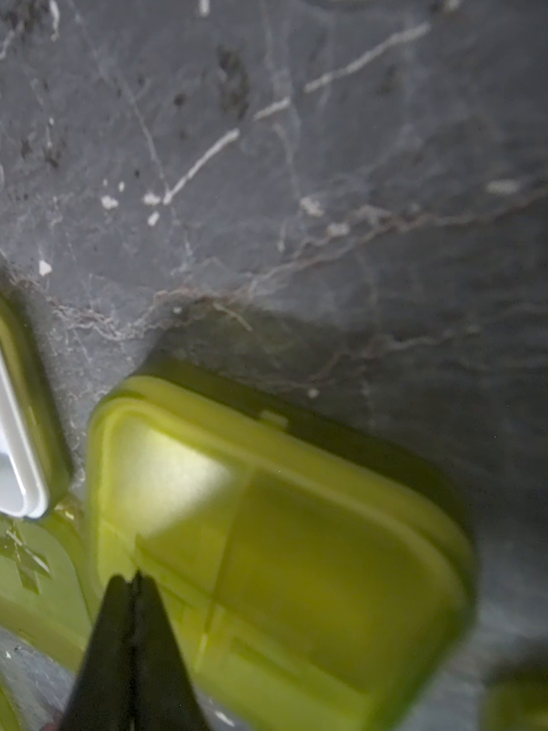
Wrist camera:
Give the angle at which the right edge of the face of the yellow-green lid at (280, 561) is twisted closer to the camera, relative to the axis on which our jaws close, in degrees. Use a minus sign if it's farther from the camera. 30
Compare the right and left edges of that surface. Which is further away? left
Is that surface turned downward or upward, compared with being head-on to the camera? down
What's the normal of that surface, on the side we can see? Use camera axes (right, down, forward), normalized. [-0.24, 0.31, -0.92]
